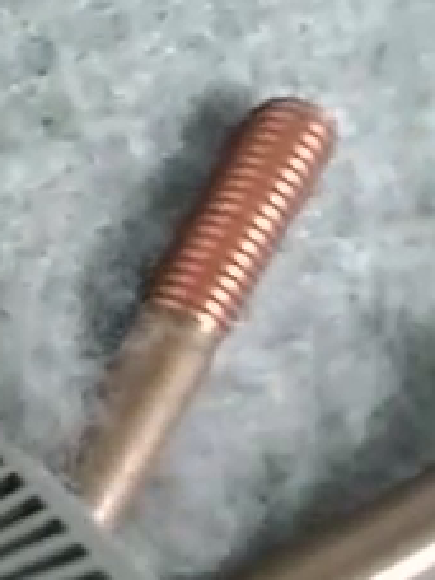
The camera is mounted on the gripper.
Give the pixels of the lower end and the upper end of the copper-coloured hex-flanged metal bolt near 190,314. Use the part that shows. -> 82,513 and 305,101
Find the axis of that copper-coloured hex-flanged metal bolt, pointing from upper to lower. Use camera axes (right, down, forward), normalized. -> x=-0.44, y=0.89, z=-0.09
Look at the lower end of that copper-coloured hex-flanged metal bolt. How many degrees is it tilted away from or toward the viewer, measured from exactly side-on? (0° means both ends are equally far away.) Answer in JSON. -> {"direction": "toward", "degrees": 4}
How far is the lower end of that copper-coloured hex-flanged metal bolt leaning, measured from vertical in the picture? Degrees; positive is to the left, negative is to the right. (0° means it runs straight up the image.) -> 28
